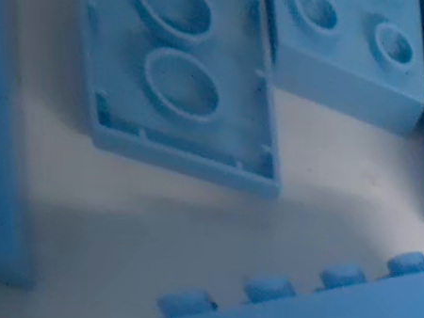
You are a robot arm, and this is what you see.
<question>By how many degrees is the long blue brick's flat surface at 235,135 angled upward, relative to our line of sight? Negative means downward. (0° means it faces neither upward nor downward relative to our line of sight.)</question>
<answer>15</answer>
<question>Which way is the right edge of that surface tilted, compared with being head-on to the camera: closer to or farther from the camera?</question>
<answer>Farther</answer>
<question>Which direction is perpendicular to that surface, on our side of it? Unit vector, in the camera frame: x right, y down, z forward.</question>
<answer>(0.12, -0.24, -0.96)</answer>
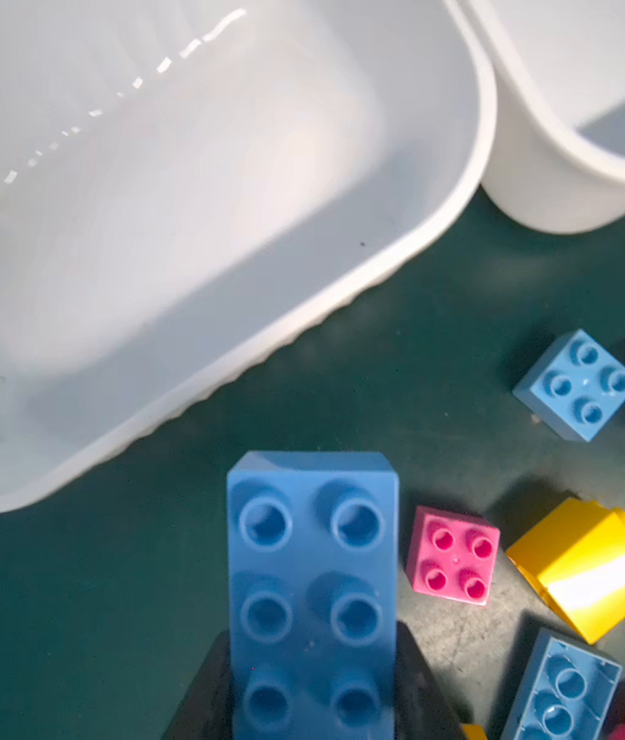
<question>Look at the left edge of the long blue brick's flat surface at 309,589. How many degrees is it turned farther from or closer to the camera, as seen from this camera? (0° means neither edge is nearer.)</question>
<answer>Farther by 1 deg</answer>
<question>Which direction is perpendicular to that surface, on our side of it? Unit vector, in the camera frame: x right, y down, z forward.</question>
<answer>(-0.01, -0.09, -1.00)</answer>
